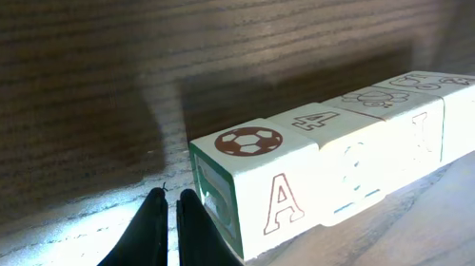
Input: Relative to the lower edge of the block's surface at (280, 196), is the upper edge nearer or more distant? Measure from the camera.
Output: nearer
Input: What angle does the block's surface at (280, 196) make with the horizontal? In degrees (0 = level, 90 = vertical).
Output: 1°
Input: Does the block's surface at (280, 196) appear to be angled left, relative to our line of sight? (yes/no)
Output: no
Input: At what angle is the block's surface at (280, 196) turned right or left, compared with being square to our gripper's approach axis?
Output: 23° right
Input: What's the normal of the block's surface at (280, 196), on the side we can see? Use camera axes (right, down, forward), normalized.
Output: [0.55, 0.26, -0.79]
